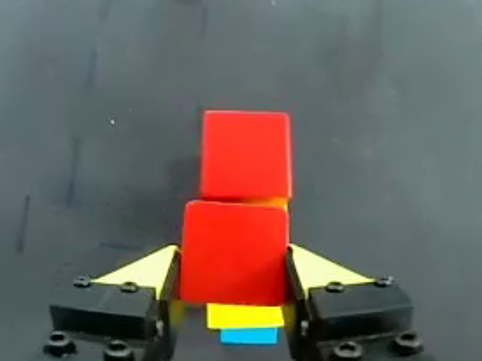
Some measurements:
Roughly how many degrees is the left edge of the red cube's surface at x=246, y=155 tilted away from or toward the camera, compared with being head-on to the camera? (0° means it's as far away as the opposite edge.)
5° toward
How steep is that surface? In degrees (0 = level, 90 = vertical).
2°
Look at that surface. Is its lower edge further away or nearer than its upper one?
nearer
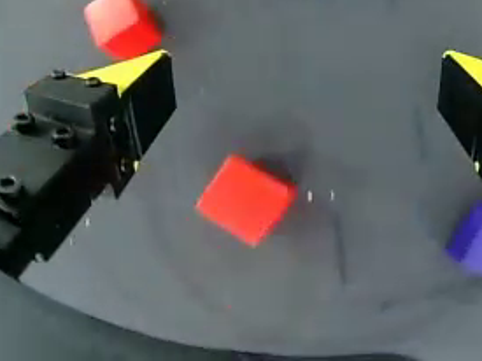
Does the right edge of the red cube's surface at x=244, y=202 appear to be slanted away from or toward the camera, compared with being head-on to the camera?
toward
